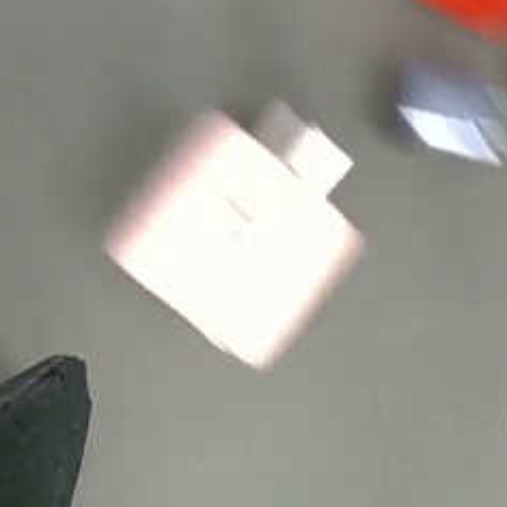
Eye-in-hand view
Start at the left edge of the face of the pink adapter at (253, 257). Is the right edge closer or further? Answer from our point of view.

further

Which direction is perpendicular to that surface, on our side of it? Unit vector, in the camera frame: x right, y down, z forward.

(0.25, 0.13, -0.96)

